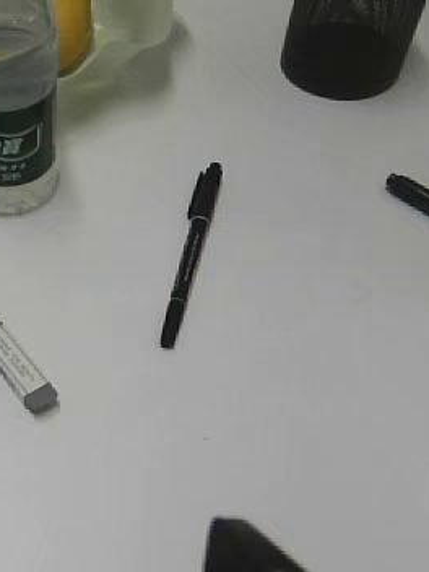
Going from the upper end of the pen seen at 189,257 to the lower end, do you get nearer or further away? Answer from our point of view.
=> Nearer
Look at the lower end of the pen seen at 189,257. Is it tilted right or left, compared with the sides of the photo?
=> Left
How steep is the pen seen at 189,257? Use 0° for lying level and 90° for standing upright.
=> 1°
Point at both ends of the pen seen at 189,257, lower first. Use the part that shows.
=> 166,348 and 213,162
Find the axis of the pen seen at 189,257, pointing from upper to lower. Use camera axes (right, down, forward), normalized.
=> x=-0.15, y=0.73, z=-0.66
